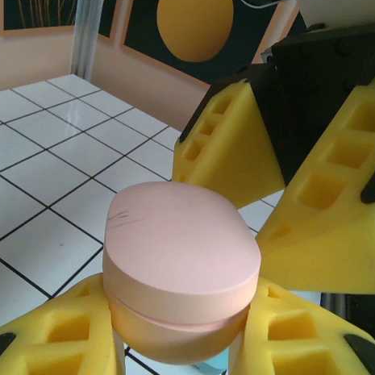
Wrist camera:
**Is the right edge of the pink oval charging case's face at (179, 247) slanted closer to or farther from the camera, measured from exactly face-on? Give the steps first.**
Normal (right, down, forward): x=0.14, y=-0.82, z=-0.55
Result: Farther from the camera

